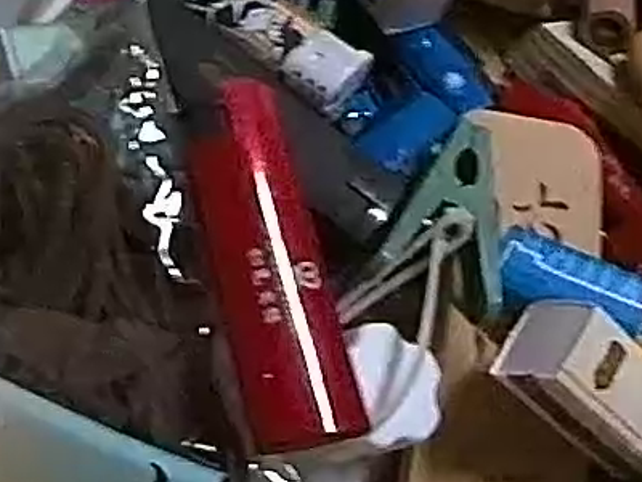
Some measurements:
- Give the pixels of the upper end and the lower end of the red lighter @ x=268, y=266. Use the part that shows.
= x=221, y=81 and x=318, y=448
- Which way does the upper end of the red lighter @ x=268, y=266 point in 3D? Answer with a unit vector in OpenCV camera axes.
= x=-0.26, y=-0.93, z=0.27
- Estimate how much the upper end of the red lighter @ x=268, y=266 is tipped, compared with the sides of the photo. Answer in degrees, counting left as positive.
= 15
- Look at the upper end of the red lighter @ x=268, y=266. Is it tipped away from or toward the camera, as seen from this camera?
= away from the camera
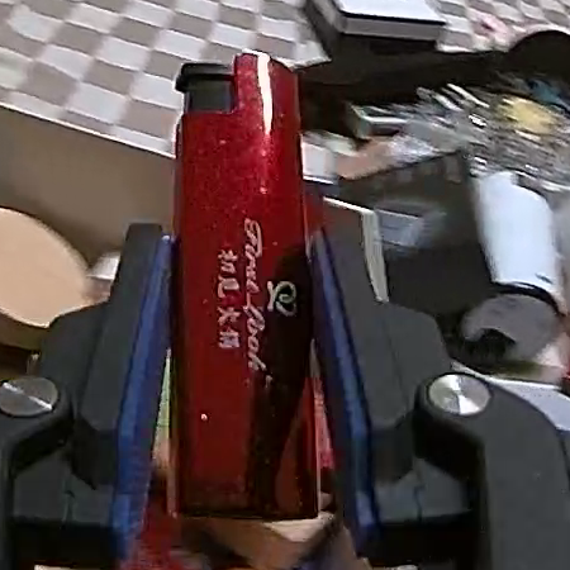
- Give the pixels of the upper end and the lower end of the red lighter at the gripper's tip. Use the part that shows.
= x=246, y=53 and x=242, y=518
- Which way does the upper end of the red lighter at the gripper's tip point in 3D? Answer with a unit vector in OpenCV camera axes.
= x=-0.01, y=-0.96, z=0.26
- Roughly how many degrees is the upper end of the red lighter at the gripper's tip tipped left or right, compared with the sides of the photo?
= 1 degree right
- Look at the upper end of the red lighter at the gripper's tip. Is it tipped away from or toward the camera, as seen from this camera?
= away from the camera
